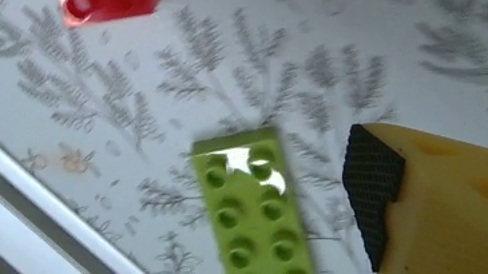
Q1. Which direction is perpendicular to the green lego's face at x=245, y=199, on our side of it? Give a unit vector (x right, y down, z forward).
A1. [0.04, 0.41, -0.91]

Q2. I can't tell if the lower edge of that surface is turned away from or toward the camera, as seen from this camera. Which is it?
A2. Away

